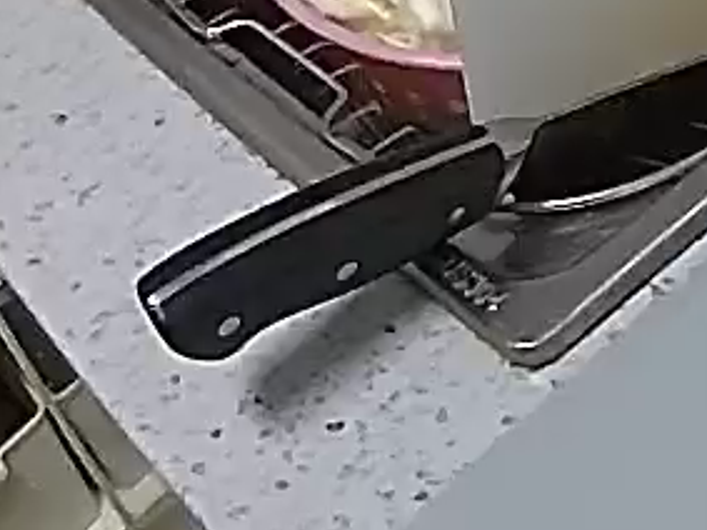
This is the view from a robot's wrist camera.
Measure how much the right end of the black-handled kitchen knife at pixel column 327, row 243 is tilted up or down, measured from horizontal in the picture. up by 25°
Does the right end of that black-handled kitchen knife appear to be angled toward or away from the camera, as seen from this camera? away from the camera
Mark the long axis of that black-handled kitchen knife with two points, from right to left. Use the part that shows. column 509, row 164 and column 149, row 327
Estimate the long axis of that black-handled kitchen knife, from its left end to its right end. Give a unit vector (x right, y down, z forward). x=0.83, y=-0.37, z=0.41
